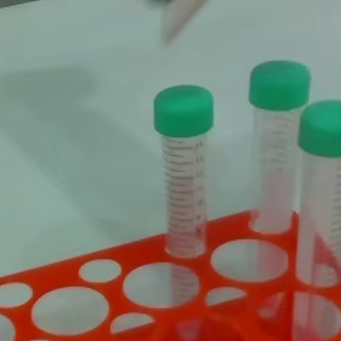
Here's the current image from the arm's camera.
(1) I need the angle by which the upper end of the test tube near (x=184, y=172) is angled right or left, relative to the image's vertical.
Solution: 2 degrees left
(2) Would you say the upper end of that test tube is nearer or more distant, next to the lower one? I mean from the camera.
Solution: nearer
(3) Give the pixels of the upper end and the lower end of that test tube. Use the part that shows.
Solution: (x=182, y=86) and (x=187, y=257)
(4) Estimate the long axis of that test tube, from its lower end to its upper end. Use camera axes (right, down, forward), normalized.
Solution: [-0.04, -0.81, -0.59]
